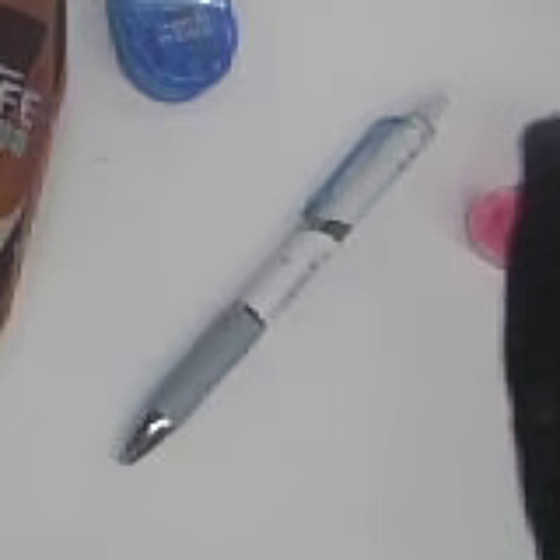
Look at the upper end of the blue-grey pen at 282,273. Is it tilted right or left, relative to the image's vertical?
Right

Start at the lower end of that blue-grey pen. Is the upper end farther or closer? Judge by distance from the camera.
Farther

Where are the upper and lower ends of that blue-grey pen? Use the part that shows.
435,92 and 124,463

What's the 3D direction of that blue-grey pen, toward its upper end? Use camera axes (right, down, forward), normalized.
[0.63, -0.72, 0.28]

